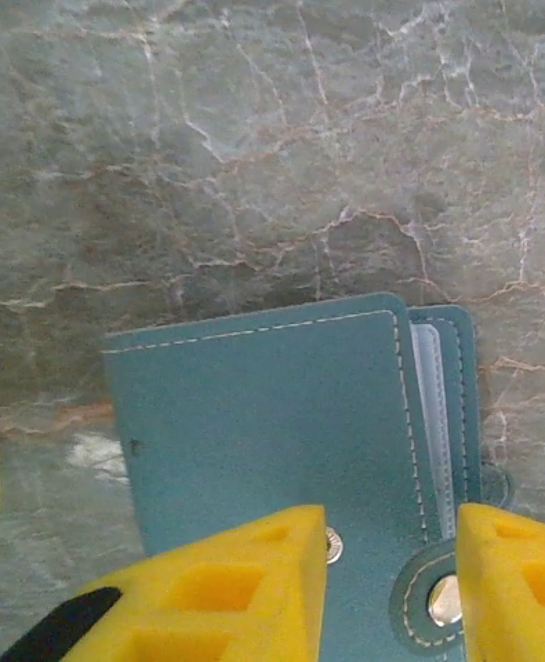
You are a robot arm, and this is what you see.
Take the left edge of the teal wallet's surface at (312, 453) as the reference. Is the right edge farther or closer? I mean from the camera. closer
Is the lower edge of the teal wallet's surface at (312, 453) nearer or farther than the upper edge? farther
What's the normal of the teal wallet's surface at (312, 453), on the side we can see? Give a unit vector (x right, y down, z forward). [-0.24, 0.16, -0.96]
